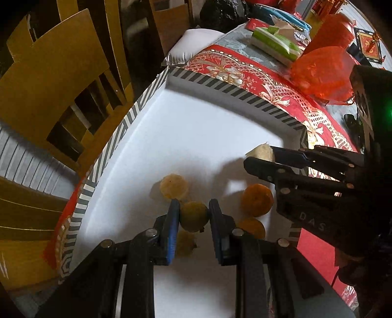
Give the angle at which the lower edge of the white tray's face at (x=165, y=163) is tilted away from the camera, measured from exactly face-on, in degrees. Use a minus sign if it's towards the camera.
-20
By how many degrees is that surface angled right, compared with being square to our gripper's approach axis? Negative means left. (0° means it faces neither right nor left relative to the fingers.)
8
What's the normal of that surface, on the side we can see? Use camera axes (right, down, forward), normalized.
[0.14, -0.36, -0.92]
